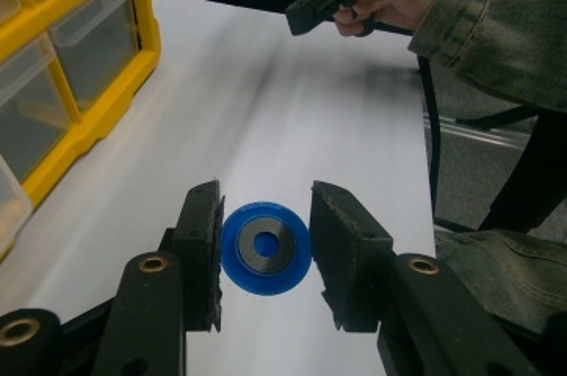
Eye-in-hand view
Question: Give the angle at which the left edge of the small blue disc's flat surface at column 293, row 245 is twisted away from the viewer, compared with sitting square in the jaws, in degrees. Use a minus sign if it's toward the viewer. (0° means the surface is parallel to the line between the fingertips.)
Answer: -2

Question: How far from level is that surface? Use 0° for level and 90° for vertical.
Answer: 18°.

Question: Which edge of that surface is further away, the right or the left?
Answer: Right.

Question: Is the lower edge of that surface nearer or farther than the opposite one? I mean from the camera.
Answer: Nearer.

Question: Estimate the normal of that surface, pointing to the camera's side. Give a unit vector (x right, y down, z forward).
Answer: (0.17, -0.31, -0.94)

